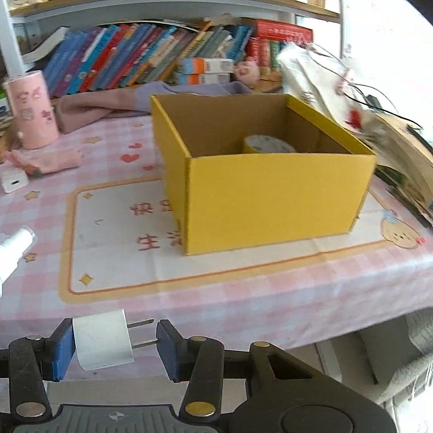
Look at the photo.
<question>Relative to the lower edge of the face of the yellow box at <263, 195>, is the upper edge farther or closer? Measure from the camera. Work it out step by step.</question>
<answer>Normal (right, down, forward): (0.29, 0.64, -0.72)
Result: closer</answer>
